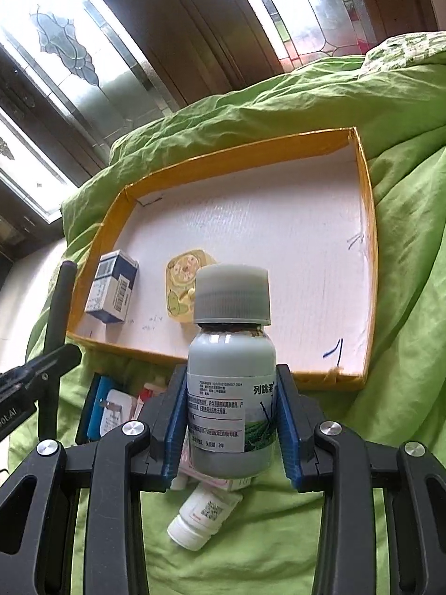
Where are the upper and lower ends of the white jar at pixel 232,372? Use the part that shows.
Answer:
230,264 and 233,478
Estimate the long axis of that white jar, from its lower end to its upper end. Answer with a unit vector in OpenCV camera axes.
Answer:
(-0.01, -0.96, 0.29)
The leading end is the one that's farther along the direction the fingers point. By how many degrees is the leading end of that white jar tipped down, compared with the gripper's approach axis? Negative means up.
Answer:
-59
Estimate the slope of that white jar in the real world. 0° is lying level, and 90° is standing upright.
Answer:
10 deg
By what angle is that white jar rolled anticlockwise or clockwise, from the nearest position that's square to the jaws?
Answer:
anticlockwise by 1 deg
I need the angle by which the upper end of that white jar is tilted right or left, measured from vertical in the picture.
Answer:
left by 1 deg
